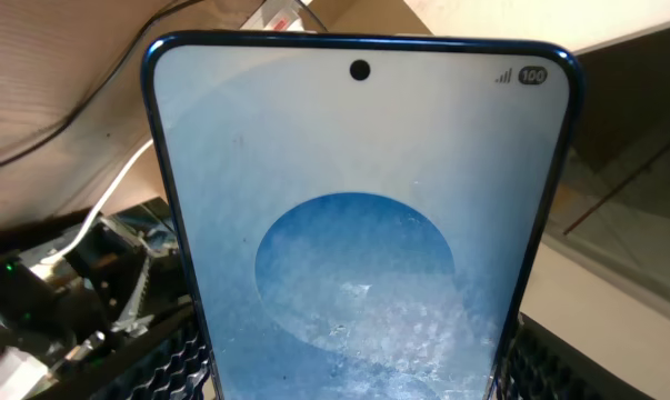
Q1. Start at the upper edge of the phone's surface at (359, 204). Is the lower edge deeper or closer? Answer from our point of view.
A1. Deeper.

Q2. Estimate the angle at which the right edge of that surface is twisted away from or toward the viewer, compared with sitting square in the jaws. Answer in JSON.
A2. {"direction": "toward", "degrees": 1}

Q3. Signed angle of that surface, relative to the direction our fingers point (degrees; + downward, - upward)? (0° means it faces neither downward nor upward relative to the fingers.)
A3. -3

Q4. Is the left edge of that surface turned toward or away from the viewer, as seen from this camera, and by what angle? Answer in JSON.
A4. {"direction": "away", "degrees": 1}

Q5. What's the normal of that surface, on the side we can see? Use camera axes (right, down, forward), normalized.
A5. x=-0.08, y=0.39, z=-0.92

